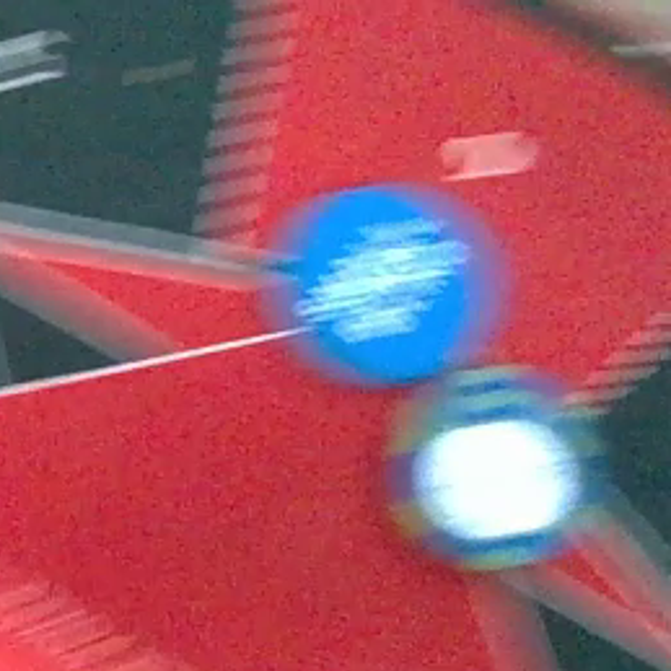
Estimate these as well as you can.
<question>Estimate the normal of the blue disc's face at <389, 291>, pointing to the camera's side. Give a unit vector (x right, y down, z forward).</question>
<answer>(0.41, -0.40, -0.82)</answer>
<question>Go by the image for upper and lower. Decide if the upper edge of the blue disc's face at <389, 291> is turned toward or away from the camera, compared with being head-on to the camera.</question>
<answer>away</answer>
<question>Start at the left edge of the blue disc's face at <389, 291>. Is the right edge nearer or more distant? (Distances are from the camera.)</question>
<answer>more distant</answer>
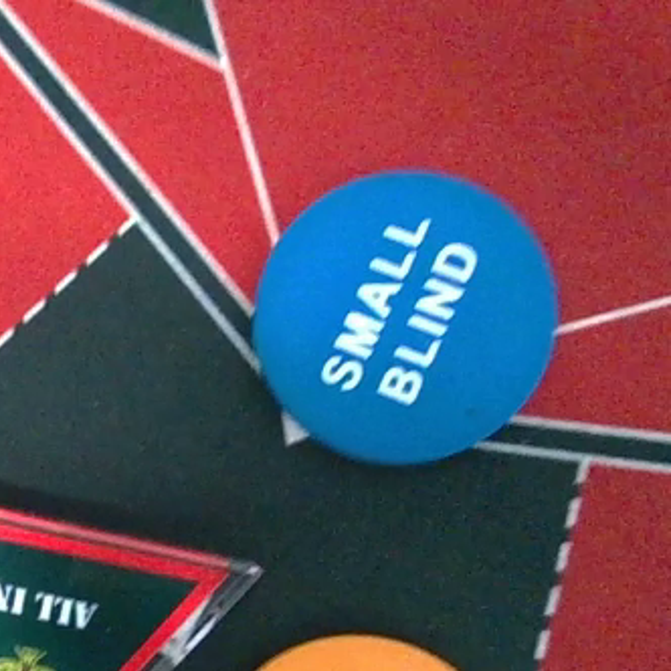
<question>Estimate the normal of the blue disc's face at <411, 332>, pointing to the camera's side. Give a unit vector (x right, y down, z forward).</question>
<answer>(0.22, -0.19, -0.96)</answer>
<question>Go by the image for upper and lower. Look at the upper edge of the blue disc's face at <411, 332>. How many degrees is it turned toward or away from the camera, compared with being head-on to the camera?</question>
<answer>away by 11 degrees</answer>
